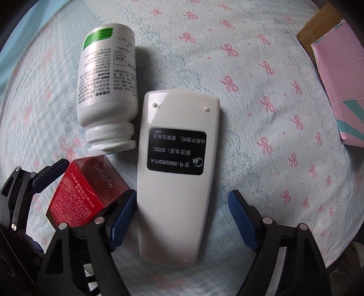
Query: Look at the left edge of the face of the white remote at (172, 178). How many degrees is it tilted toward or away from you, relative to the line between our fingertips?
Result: 2° away
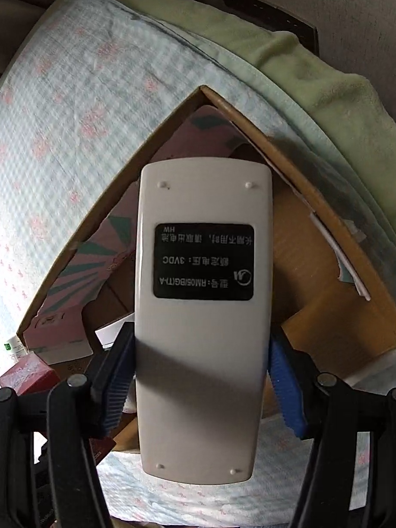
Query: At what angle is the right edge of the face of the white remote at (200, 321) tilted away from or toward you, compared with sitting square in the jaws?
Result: 4° toward
